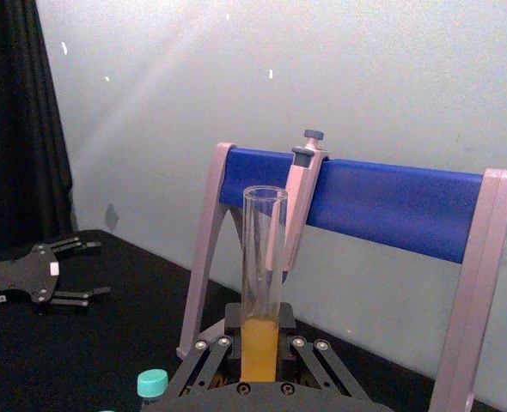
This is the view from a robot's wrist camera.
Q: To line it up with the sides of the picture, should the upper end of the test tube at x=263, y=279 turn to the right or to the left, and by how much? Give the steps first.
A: Ends: upper x=270, y=186; lower x=255, y=382
Result: turn it to the left by 4°
